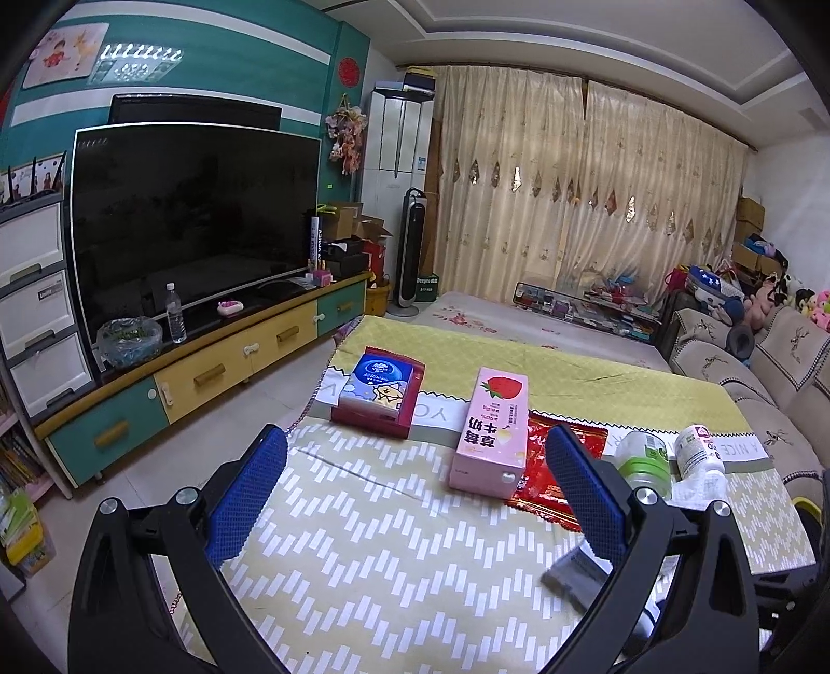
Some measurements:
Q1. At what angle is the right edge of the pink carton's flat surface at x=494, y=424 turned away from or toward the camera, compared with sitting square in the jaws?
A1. Away by 4 deg

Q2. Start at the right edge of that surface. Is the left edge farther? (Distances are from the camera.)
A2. No

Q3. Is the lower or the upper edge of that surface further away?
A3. Upper

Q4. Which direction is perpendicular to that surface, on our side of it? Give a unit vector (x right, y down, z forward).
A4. [0.09, -0.89, -0.46]

